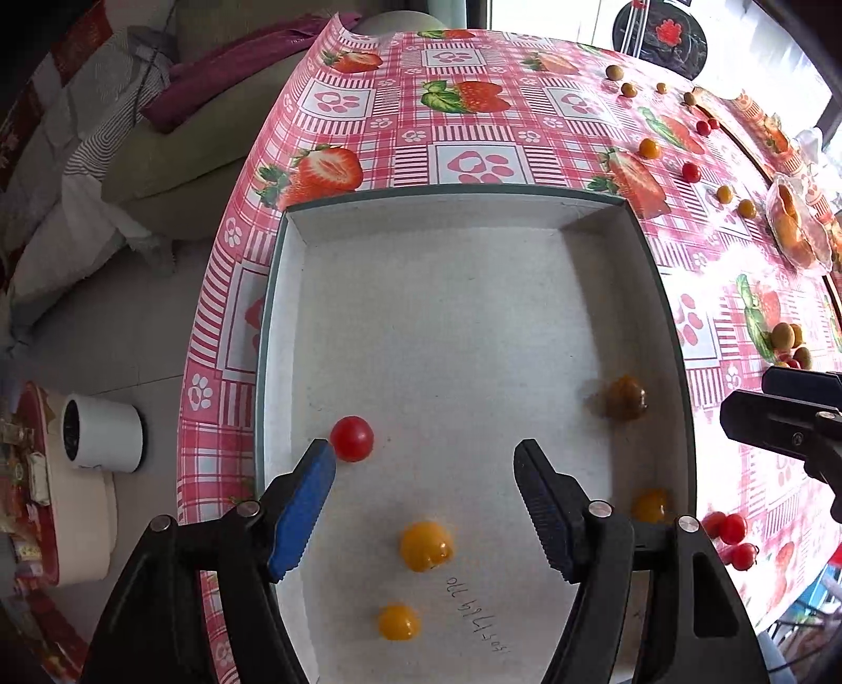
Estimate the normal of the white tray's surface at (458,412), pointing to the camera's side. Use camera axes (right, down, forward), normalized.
x=-0.07, y=-0.32, z=-0.95

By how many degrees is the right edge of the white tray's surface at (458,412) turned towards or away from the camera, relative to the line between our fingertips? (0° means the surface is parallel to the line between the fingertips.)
4° towards the camera

